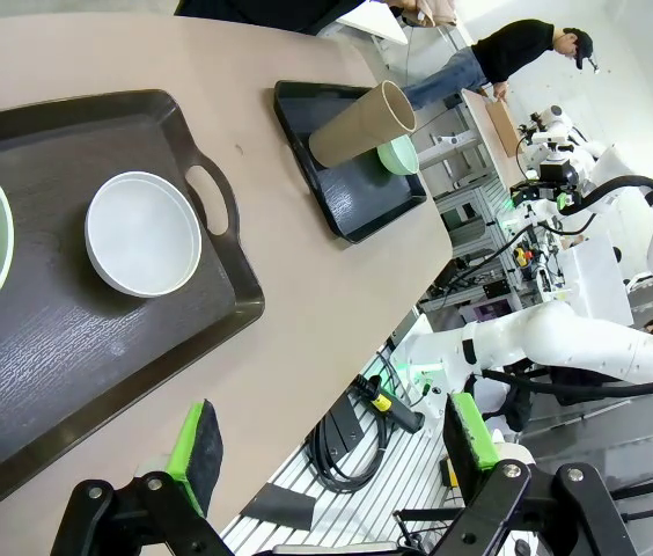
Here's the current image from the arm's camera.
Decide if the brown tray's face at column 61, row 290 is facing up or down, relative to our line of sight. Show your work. Normal (right, down, forward): x=0.74, y=-0.28, z=-0.62
Result: Up.
